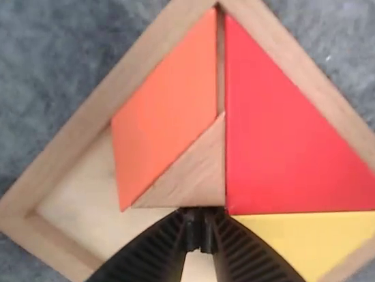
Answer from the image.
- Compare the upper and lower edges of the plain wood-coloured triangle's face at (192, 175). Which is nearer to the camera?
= the upper edge
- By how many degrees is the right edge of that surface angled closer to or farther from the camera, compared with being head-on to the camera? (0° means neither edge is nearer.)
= 3° closer to the camera
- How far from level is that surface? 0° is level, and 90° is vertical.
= 1°
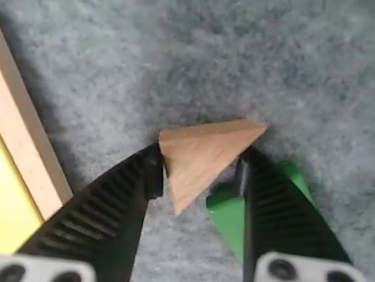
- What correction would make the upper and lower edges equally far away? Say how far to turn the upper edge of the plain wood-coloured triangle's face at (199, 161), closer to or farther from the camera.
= turn it 36° farther from the camera
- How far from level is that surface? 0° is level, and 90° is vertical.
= 3°
